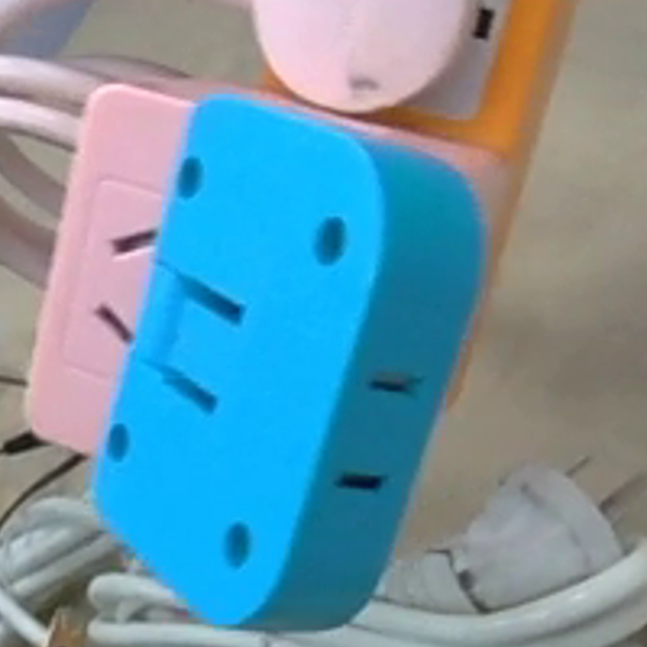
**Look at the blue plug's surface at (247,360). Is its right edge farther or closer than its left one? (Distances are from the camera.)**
Closer

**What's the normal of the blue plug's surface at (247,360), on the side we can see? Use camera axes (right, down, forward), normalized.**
x=-0.76, y=-0.13, z=-0.64

